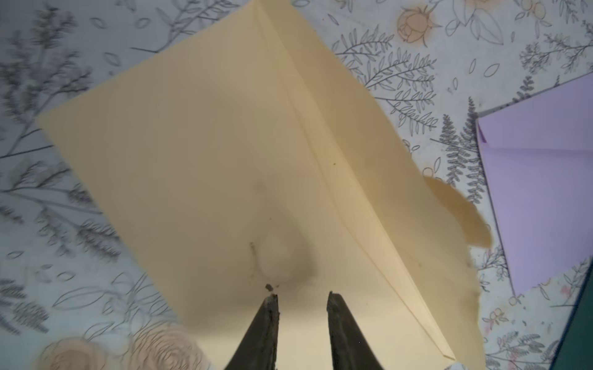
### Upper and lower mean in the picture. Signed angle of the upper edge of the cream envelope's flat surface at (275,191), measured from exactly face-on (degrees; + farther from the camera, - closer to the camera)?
-4

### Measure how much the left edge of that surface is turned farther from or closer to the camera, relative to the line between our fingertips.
8° closer

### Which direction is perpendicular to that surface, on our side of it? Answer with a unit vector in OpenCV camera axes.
(0.13, 0.04, -0.99)

